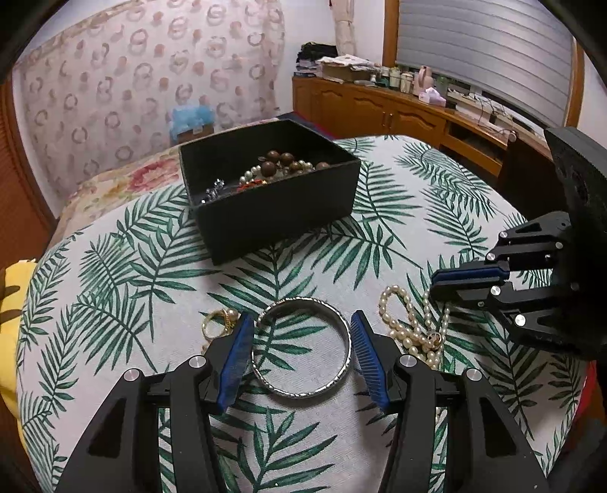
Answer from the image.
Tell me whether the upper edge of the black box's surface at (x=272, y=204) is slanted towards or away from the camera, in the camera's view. towards the camera
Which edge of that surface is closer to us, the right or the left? the left edge
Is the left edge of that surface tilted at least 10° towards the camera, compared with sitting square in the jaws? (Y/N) Y
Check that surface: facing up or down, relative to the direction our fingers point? down
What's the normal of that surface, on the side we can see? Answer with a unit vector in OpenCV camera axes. [0.49, 0.66, -0.58]
